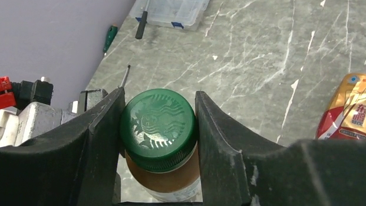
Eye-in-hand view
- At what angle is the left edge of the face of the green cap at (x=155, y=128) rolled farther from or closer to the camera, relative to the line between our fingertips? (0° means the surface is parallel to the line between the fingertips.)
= farther by 12 degrees
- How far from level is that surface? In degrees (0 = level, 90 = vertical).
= 15 degrees
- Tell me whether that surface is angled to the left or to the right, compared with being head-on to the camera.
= left
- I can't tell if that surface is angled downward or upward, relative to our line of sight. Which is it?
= up
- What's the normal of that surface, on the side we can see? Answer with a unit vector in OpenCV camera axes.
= x=-0.17, y=-0.47, z=-0.87
